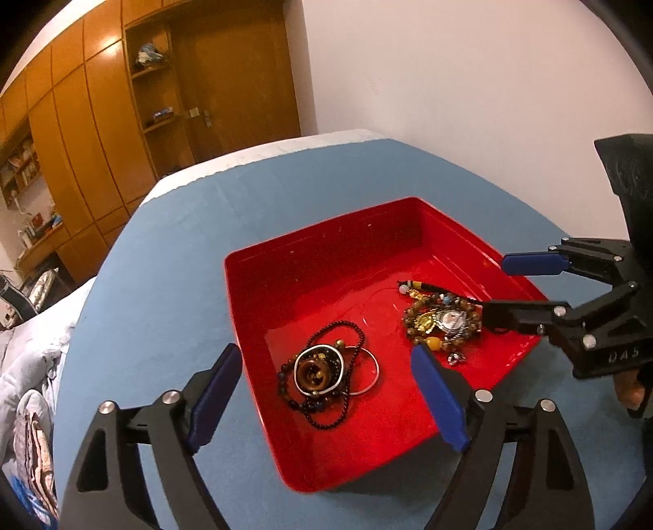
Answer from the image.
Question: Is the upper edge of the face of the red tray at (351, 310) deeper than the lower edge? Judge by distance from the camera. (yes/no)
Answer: Yes.

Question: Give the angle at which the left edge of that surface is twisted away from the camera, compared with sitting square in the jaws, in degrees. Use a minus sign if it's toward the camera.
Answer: 6

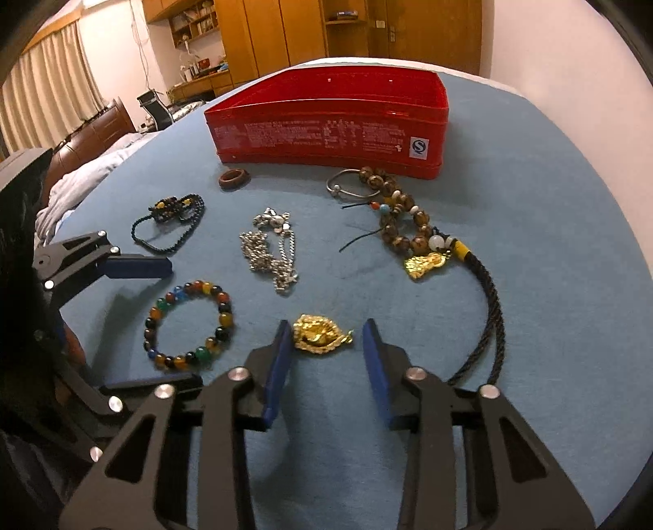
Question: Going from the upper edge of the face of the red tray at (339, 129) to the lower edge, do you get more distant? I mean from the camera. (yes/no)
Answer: Yes.

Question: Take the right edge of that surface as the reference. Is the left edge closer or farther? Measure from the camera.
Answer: Farther.

